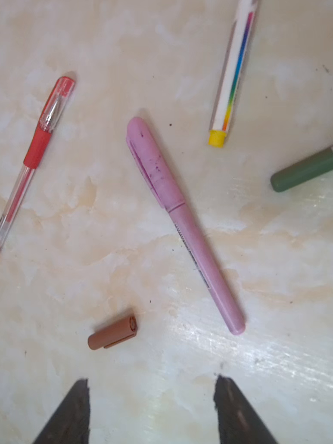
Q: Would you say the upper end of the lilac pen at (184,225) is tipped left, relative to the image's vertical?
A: Yes.
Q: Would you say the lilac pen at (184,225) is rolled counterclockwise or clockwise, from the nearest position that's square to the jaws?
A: Counterclockwise.
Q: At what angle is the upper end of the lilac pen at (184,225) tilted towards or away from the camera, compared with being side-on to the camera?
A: Away from the camera by 1 degree.
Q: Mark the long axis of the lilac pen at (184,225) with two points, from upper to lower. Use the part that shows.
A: (128,121) and (243,332)
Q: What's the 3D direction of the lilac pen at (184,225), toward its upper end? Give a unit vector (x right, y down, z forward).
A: x=-0.50, y=-0.87, z=0.05
